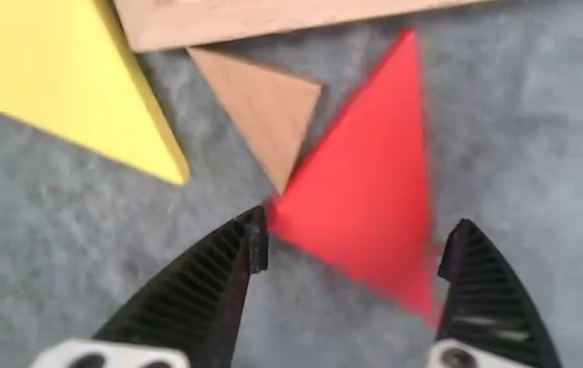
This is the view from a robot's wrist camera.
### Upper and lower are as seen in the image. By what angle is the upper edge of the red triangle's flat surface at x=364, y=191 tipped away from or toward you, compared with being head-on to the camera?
31° toward me.

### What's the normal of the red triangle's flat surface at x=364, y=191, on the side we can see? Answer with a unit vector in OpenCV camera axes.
[0.05, 0.49, -0.87]

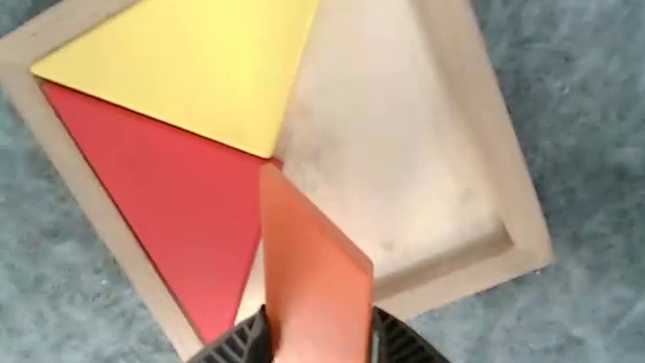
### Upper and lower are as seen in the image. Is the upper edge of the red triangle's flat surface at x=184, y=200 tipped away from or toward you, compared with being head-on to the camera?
Toward me.

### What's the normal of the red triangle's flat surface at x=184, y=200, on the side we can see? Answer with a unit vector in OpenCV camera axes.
[-0.10, 0.34, -0.94]

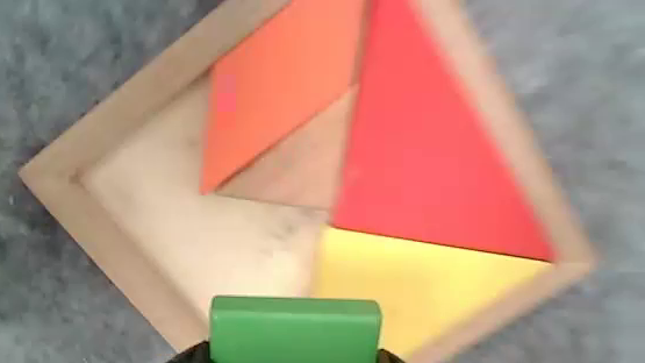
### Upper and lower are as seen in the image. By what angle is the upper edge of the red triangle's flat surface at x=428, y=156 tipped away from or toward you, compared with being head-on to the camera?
5° toward me.

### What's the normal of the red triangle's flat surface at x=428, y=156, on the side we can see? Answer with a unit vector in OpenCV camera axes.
[0.12, 0.12, -0.99]

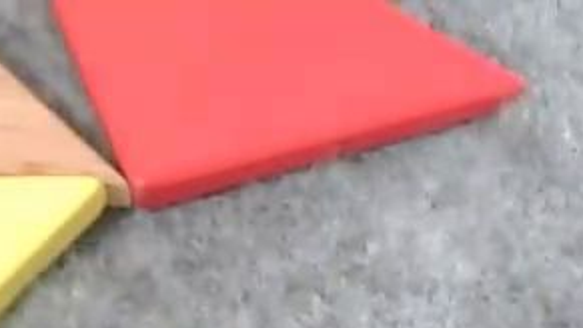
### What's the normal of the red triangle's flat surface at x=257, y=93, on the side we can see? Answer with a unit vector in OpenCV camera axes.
[0.11, -0.45, -0.88]

